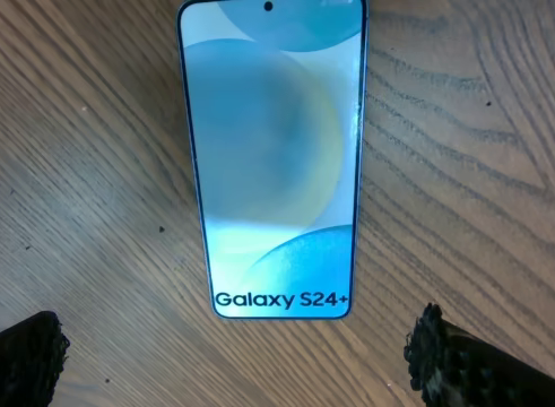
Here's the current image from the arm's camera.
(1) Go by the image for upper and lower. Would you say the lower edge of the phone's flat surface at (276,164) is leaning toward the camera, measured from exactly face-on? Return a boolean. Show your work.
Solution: Normal (right, down, forward): (-0.03, 0.40, -0.92)
Result: false
